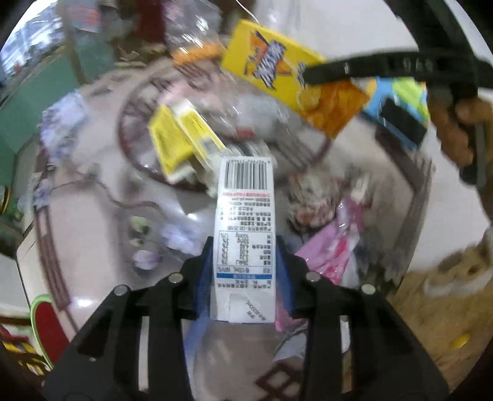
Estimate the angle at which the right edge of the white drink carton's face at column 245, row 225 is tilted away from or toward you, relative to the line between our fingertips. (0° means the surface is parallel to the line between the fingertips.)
0°
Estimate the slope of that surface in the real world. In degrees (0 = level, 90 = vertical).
6°
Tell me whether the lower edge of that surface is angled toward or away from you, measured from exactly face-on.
toward
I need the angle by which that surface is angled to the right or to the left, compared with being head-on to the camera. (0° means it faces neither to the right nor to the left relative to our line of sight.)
right by 1°
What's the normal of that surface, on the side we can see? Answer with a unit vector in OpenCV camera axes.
x=0.02, y=-0.41, z=-0.91
